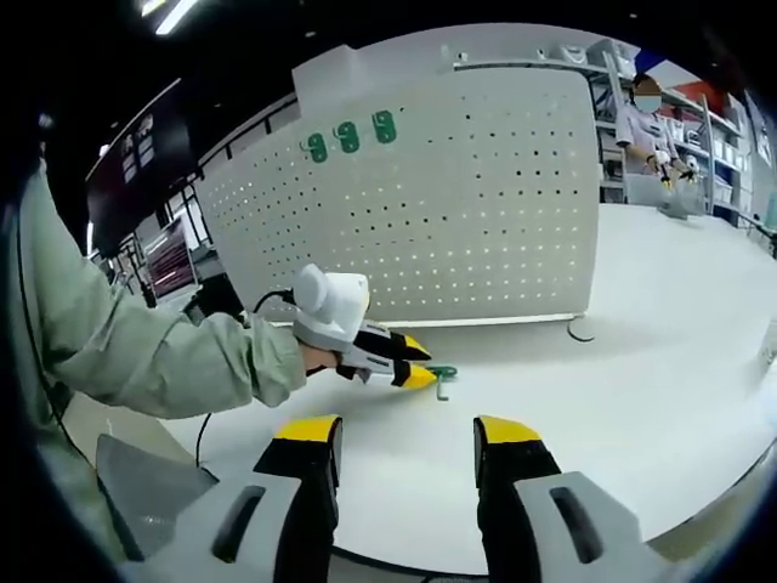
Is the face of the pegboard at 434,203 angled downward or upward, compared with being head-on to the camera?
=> Downward
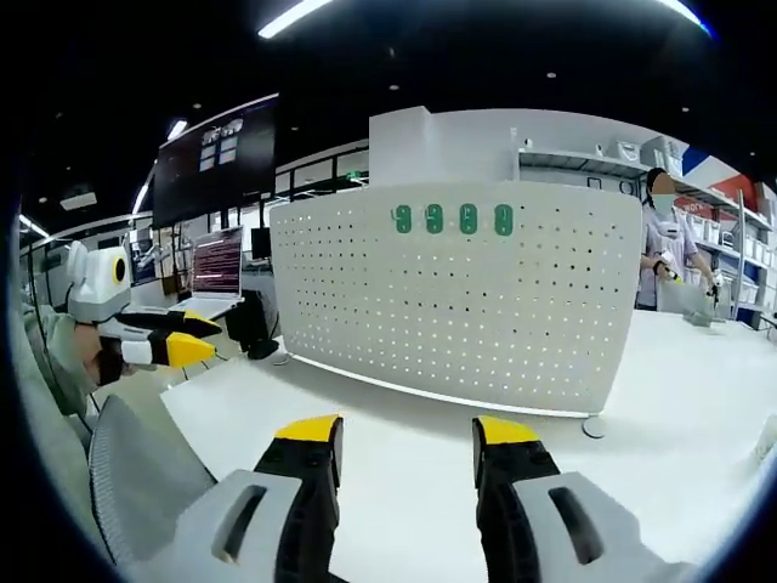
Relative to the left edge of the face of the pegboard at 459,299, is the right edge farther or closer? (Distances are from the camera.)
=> Closer
